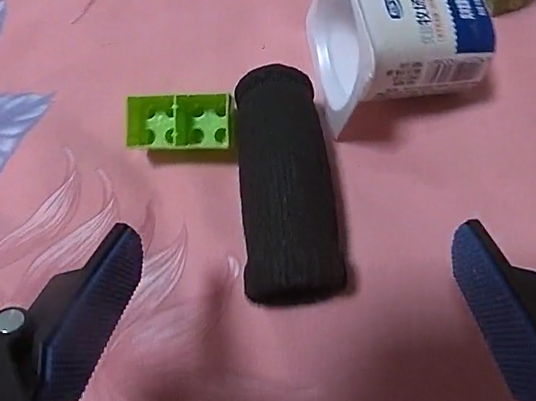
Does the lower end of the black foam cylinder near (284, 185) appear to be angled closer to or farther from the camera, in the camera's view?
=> closer
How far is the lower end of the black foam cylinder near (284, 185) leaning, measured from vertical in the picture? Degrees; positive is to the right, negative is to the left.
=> 7
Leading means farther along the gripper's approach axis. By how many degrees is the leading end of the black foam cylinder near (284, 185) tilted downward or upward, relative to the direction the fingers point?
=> 44 deg up
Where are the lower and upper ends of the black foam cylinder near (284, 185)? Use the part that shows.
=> (300, 304) and (269, 65)
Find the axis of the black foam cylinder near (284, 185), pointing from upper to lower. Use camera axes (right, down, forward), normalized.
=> (0.10, 0.94, -0.33)
